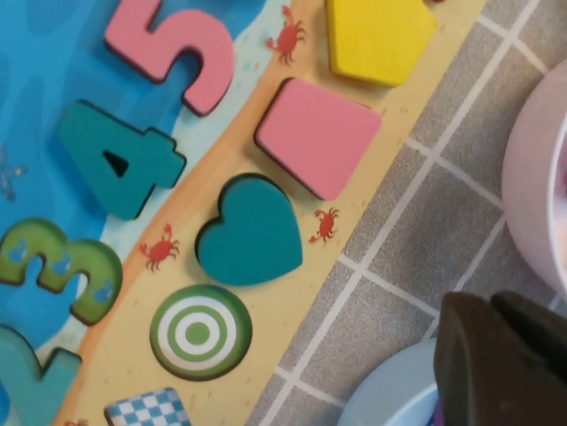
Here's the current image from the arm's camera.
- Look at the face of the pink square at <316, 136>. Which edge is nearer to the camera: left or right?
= Left.
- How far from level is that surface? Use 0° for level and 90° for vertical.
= 4 degrees.
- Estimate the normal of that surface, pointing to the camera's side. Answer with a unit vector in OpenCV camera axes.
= x=0.13, y=0.14, z=-0.98
